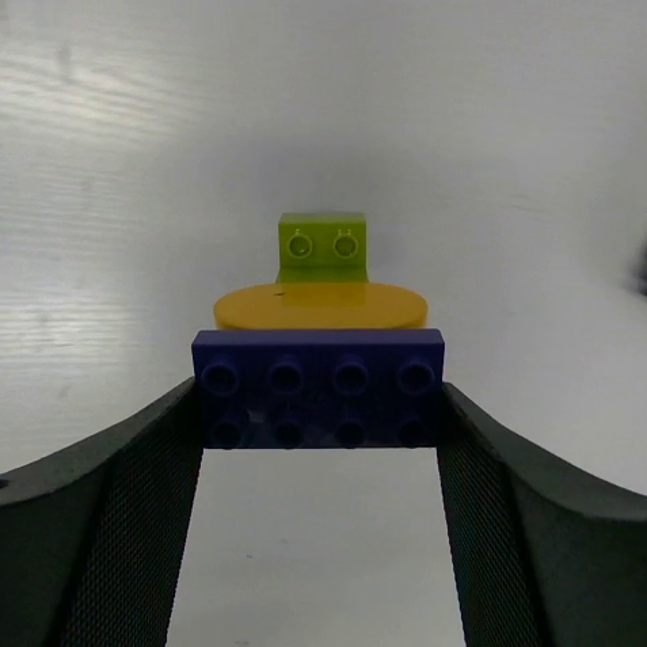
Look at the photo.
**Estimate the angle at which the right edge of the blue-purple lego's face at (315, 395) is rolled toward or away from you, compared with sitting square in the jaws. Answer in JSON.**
{"direction": "away", "degrees": 1}

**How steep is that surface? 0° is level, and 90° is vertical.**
15 degrees

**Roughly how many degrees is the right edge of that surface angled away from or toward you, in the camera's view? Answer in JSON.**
{"direction": "toward", "degrees": 2}

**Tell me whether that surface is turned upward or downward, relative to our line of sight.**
down

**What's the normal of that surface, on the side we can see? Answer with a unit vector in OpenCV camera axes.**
[-0.02, 0.31, -0.95]

